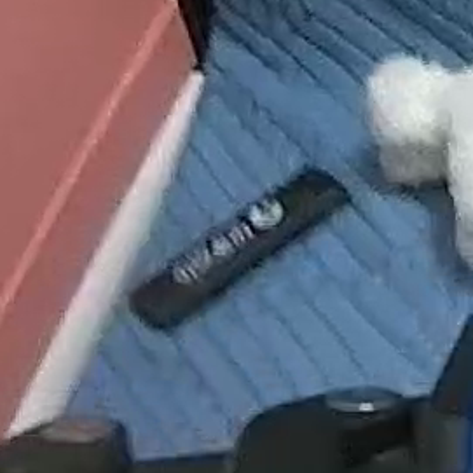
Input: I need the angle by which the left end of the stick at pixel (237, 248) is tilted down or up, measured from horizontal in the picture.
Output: 36° down.
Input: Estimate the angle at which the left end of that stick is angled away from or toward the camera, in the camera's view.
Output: 16° toward.
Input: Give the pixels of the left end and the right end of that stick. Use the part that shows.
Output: (137, 322) and (338, 175)
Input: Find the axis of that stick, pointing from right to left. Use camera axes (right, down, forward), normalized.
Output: (-0.78, 0.56, -0.28)
